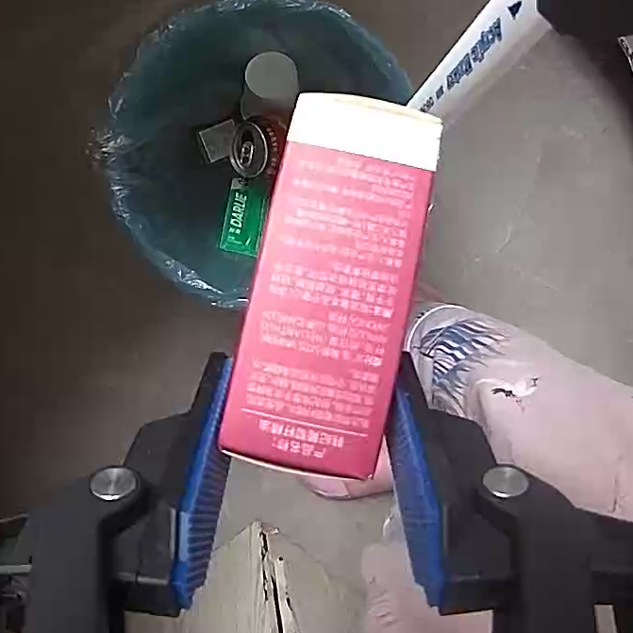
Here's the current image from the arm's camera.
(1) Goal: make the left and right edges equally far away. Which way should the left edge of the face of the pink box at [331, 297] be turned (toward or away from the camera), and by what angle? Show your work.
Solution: Normal (right, down, forward): x=0.04, y=-0.08, z=-1.00
Result: Turn it 4° away from the camera
